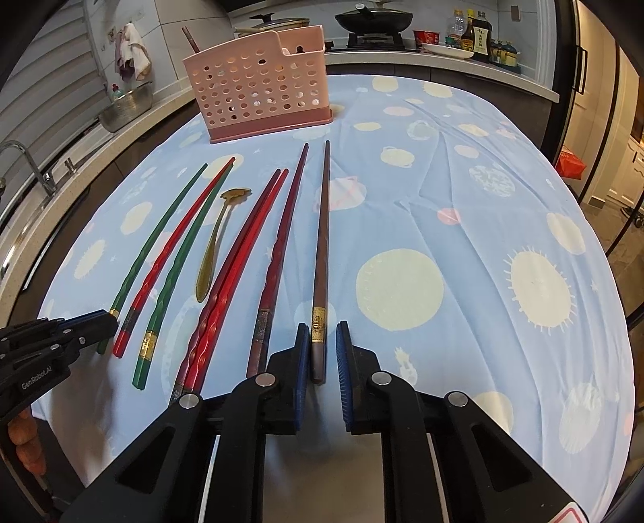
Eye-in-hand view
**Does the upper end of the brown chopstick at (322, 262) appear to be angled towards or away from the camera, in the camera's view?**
Away.

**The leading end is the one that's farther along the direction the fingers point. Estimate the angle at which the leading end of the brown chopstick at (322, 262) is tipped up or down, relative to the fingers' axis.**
39° up.

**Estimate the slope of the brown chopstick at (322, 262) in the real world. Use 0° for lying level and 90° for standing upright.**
0°.

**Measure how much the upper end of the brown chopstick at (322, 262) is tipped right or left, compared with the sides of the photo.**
3° right.

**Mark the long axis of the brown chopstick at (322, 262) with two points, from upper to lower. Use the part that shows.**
(327, 140) and (316, 384)

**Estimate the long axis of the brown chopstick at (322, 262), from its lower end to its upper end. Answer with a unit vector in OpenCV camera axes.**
[0.04, -0.79, 0.61]

